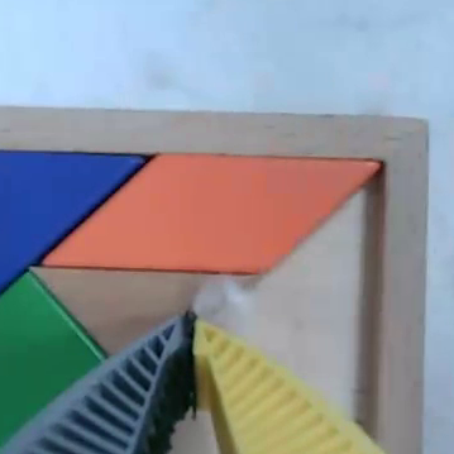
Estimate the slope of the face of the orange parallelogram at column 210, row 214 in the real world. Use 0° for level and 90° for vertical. 2°
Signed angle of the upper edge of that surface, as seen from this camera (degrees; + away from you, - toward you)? 8
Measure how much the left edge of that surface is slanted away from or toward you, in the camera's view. Away from me by 2°
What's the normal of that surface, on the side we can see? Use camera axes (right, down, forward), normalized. (0.00, -0.11, -0.99)
